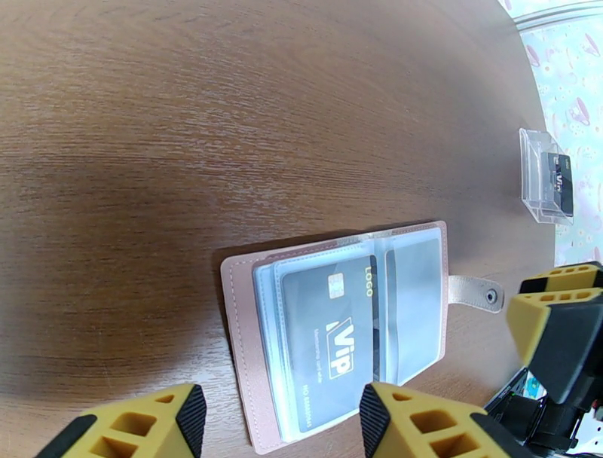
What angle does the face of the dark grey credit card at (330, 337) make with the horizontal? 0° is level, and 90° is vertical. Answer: 1 degree
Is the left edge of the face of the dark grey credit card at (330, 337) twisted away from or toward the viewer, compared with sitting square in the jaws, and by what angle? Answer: toward by 26 degrees
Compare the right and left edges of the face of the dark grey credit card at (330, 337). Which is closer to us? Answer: left
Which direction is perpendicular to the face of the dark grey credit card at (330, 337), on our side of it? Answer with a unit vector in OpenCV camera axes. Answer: x=0.49, y=-0.02, z=-0.87
